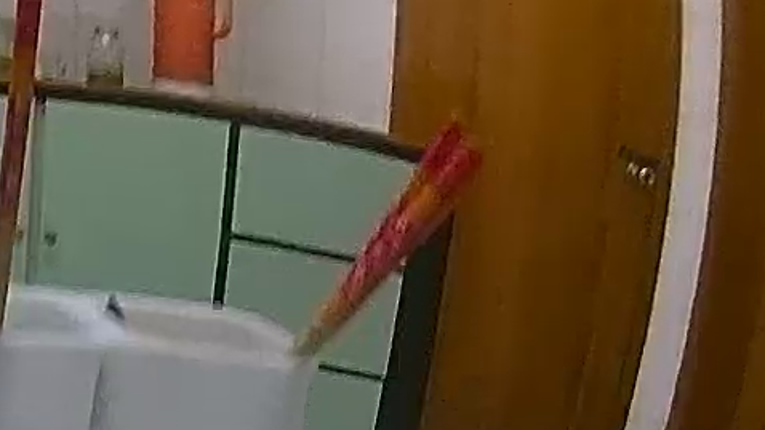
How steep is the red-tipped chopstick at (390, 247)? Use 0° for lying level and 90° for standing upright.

61°.

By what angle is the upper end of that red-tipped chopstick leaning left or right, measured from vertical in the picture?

Right by 38°.

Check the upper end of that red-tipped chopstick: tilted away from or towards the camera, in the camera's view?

Towards the camera.

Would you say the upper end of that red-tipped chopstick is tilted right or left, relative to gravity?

Right.

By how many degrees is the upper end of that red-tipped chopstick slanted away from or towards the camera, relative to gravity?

Towards the camera by 6°.

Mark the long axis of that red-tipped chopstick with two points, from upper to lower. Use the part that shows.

(474, 137) and (302, 357)

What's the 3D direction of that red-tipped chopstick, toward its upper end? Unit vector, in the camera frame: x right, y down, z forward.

x=0.62, y=-0.78, z=-0.12

